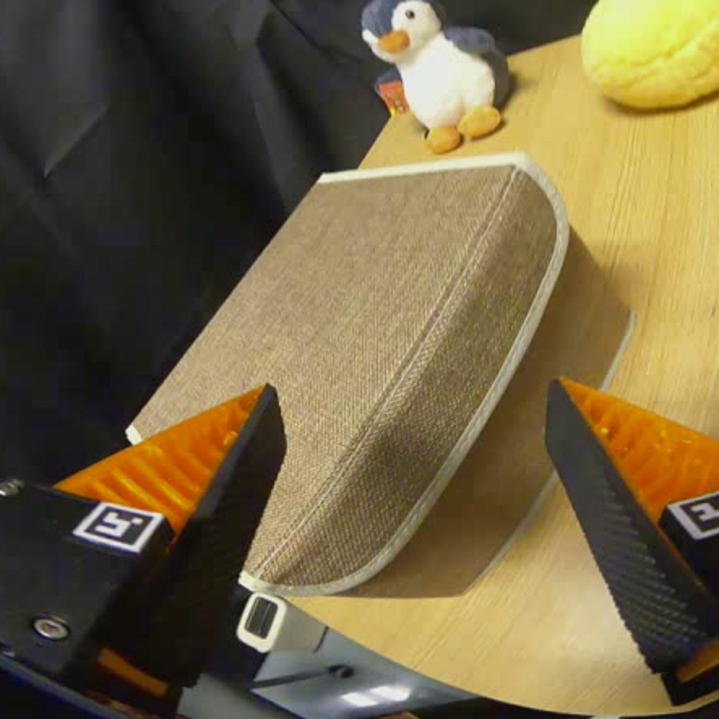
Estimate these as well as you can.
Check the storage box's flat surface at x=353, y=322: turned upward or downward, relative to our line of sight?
upward
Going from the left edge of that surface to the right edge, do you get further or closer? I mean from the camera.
closer
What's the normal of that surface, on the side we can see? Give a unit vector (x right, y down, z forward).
[-0.64, -0.42, -0.64]
